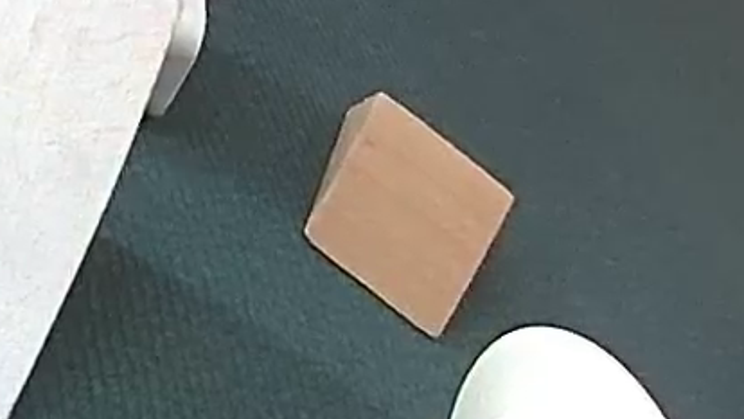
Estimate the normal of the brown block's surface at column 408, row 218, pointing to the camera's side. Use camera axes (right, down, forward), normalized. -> (0.23, -0.04, -0.97)
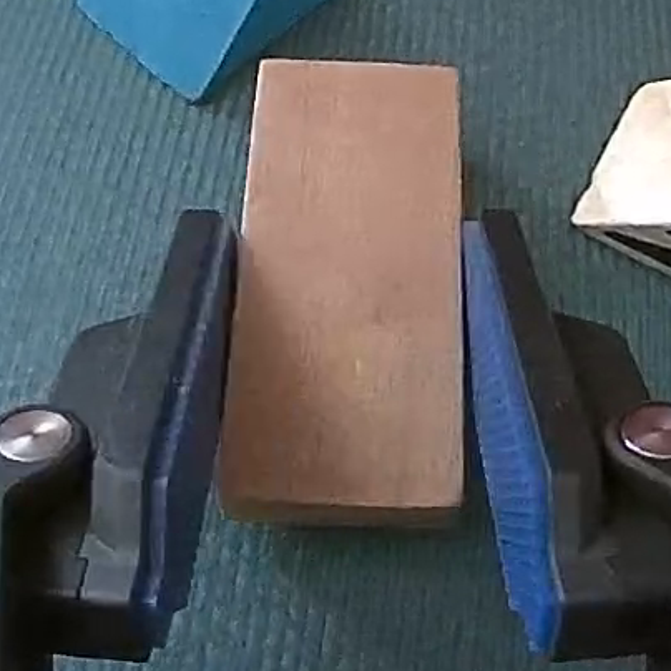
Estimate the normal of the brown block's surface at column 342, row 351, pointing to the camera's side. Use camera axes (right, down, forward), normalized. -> (-0.01, -0.23, -0.97)
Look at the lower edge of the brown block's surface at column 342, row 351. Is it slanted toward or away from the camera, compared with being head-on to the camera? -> toward
